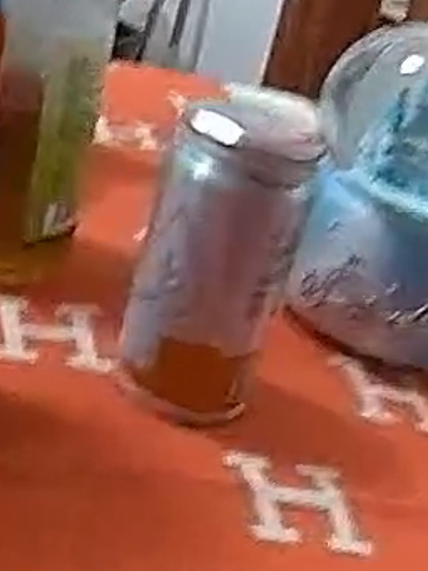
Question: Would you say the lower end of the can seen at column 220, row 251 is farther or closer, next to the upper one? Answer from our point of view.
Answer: Farther.

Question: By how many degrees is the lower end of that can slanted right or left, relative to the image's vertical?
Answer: Left by 16°.

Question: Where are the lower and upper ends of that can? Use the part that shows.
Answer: column 172, row 417 and column 265, row 86

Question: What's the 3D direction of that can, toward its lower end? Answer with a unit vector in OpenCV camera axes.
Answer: (-0.27, 0.90, 0.34)

